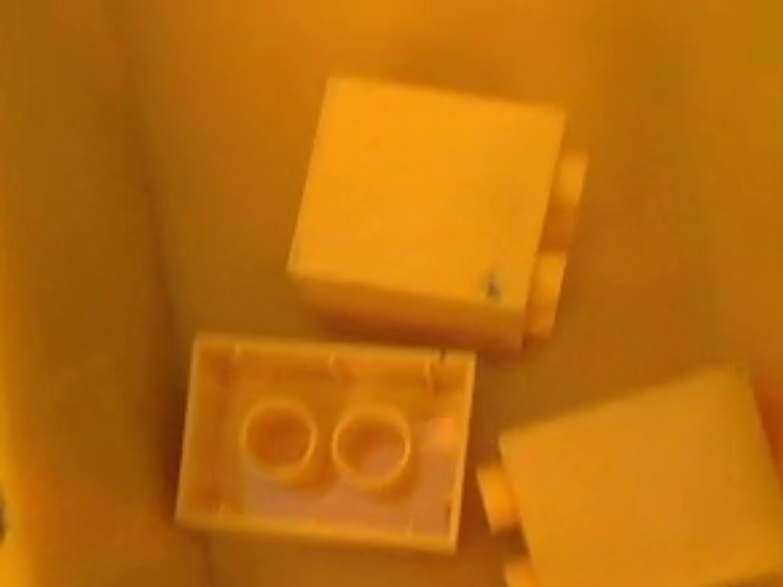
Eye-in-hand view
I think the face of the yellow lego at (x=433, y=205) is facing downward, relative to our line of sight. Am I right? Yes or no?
No
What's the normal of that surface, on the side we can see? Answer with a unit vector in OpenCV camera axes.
x=-0.07, y=-0.30, z=-0.95
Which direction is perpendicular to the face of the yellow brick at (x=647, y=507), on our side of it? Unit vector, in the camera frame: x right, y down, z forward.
x=-0.12, y=-0.29, z=-0.95
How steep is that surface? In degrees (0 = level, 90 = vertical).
3°
